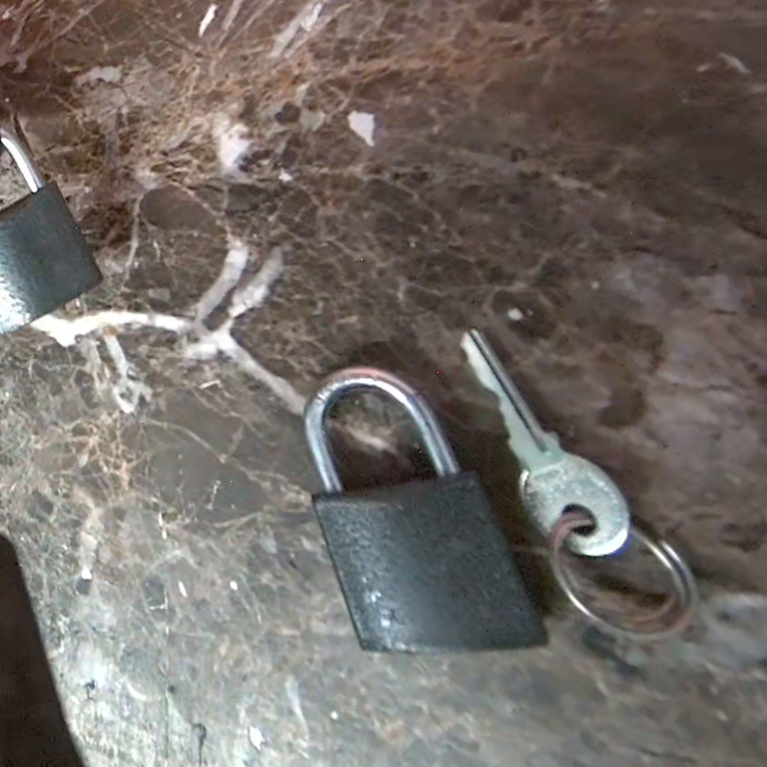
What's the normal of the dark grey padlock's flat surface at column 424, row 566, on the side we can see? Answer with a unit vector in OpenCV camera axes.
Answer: [-0.13, 0.06, -0.99]
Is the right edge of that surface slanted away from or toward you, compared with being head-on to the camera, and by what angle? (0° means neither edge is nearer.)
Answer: Toward by 7°
